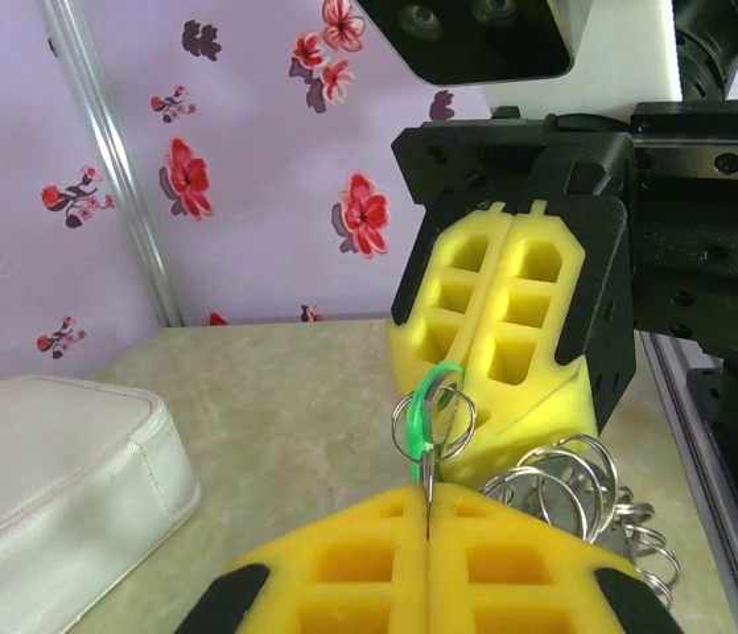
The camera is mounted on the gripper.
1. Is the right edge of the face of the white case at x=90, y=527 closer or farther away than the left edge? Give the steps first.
Normal (right, down, forward): x=0.84, y=0.03, z=-0.53
Result: Farther away
